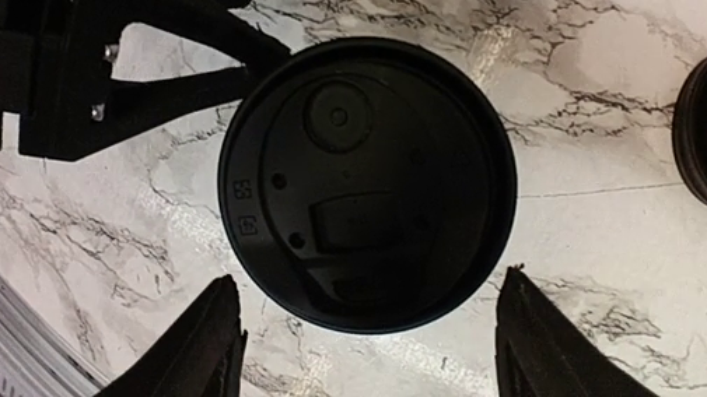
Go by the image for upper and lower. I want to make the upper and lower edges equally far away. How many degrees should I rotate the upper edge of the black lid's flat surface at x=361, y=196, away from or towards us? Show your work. Normal (right, down, forward): [-0.19, 0.13, -0.97]
Result: Turn it away from us by 7 degrees.
